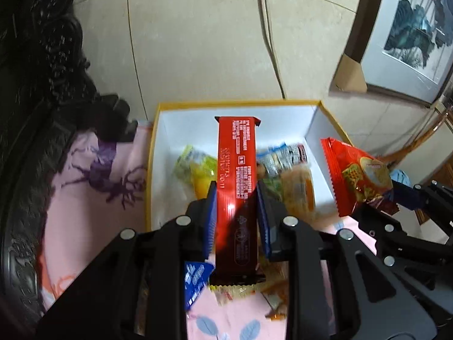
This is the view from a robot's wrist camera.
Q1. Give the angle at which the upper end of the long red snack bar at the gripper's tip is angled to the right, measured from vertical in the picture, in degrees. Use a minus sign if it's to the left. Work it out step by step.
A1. Ends: upper (238, 116); lower (234, 285)
Result: 2

